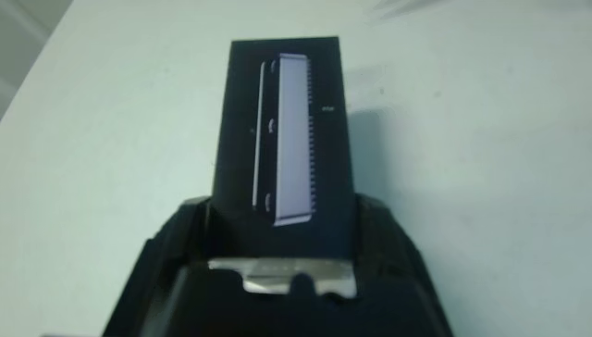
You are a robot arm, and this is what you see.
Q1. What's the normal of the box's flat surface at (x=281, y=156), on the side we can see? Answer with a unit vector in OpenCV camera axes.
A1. (-0.03, -0.53, -0.85)

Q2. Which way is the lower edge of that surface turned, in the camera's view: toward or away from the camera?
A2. toward

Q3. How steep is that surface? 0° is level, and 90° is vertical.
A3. 19 deg

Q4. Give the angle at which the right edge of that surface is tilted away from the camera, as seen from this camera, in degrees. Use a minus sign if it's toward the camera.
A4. -5

